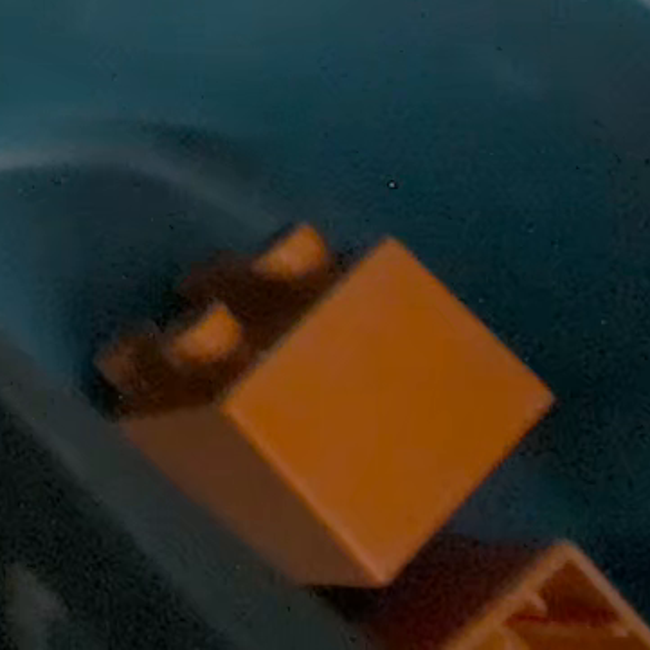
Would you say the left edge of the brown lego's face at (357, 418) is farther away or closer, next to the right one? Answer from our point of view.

Closer

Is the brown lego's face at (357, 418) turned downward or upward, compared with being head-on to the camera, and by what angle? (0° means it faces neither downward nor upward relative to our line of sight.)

9 deg up

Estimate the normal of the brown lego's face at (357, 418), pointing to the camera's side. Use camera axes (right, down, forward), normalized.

[0.50, -0.18, -0.85]

